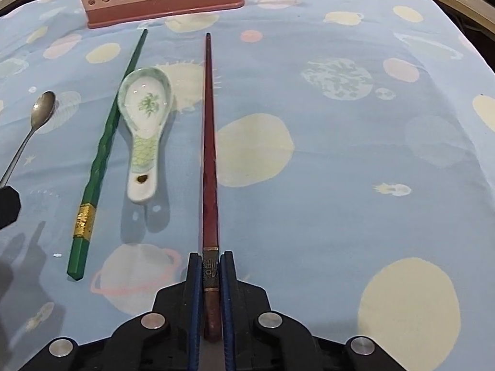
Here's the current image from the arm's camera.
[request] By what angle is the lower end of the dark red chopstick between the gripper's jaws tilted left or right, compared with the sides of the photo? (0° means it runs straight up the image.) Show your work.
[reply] Ends: lower (x=212, y=341); upper (x=208, y=33)
Result: 1 degree right
